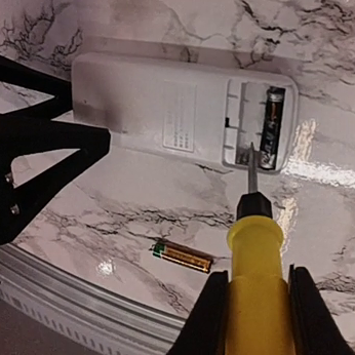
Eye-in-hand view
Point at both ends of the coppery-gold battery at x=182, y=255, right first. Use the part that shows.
x=212, y=265 and x=153, y=245
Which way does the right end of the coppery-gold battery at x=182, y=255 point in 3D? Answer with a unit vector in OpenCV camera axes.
x=0.92, y=0.28, z=-0.26
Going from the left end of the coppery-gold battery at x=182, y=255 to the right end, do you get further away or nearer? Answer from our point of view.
nearer
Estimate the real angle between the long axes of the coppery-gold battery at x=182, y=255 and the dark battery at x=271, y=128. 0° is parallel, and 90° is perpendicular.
83 deg
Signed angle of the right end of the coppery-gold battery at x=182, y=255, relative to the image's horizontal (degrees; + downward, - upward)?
18
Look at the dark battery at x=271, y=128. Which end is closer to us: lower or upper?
upper
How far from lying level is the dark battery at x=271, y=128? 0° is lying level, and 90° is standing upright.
3 deg
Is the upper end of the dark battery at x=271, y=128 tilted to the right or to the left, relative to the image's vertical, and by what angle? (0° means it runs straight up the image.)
7 deg right
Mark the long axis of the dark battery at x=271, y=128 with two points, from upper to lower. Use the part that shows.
x=276, y=87 and x=266, y=169
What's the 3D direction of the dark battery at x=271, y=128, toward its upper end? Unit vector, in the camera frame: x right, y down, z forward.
x=0.02, y=-0.89, z=-0.45
